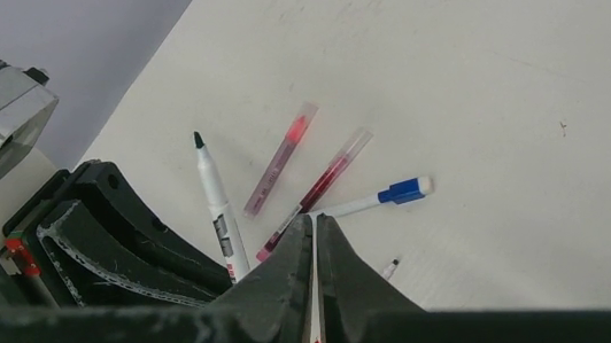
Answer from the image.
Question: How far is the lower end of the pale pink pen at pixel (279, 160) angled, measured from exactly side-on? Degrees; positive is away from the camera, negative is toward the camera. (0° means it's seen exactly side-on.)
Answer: -7

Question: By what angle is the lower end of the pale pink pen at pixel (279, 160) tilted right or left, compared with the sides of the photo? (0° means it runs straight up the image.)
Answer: left by 30°

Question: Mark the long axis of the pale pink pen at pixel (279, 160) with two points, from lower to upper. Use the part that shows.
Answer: (247, 216) and (312, 103)

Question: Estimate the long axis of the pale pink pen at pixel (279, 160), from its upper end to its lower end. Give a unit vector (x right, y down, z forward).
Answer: [-0.49, 0.86, -0.12]

